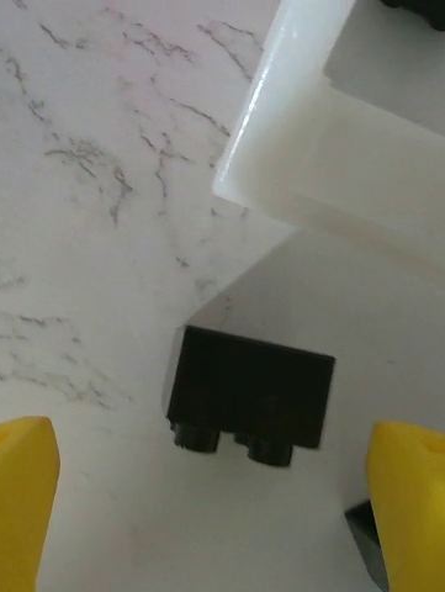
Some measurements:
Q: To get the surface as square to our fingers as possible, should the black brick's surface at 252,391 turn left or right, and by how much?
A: Turn it 3° left
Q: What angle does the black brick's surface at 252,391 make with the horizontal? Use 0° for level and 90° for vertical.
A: 8°
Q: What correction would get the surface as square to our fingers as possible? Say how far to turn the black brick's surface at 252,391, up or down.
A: Turn it 29° down
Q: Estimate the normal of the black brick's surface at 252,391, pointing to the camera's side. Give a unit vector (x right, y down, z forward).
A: [0.06, 0.02, -1.00]
